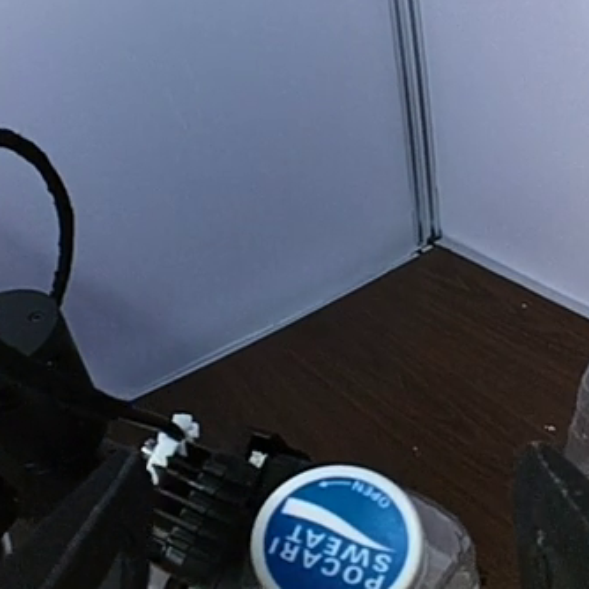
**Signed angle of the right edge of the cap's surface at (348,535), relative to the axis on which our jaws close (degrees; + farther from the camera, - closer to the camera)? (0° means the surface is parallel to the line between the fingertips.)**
-6

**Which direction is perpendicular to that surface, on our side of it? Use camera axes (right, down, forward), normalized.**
x=-0.17, y=-0.50, z=-0.85

